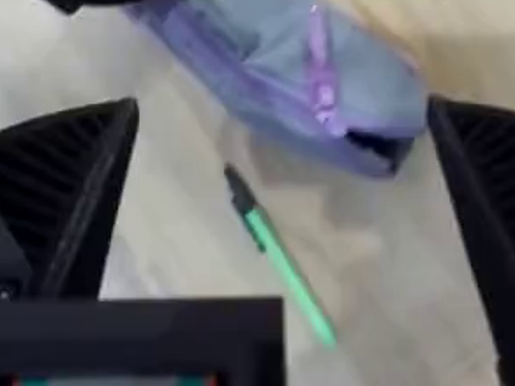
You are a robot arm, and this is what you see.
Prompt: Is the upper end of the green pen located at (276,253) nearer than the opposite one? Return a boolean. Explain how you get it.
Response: Ends: upper (224,168); lower (333,346)
Axis, lower to upper (right, down, forward): (-0.52, -0.84, -0.16)
Result: True

